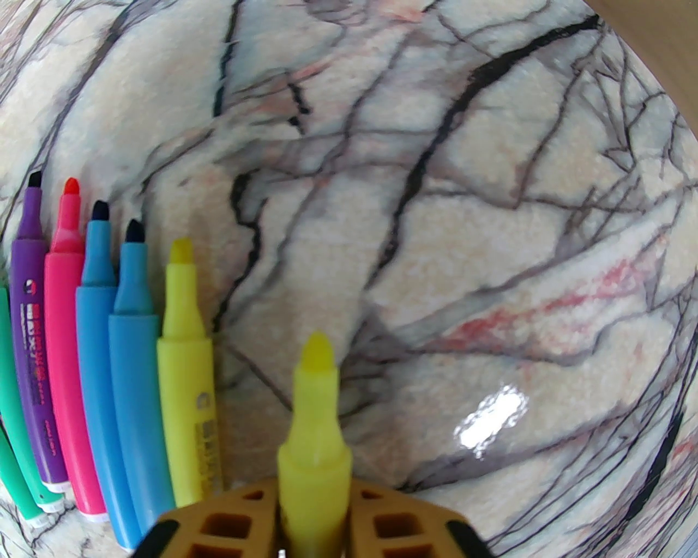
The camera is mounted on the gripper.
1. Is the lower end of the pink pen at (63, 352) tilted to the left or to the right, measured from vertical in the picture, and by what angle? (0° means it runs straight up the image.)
3° right
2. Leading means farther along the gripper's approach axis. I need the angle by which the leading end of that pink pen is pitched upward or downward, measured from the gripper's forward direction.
61° up
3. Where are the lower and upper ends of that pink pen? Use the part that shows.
(93, 522) and (74, 178)
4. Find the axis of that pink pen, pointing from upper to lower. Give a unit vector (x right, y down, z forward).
(-0.03, 1.00, -0.04)
